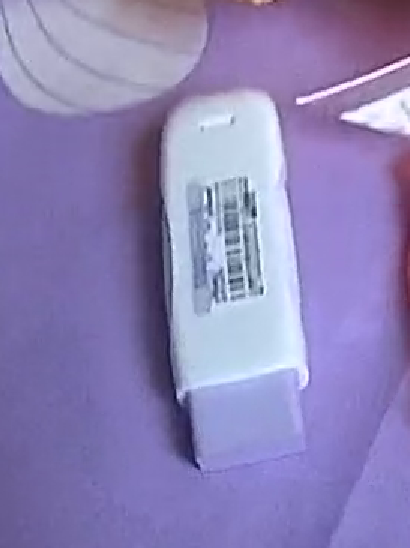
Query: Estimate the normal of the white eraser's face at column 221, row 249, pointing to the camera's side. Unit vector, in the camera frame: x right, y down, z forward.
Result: [-0.16, -0.51, -0.84]
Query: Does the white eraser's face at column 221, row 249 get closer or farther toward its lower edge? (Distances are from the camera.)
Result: closer
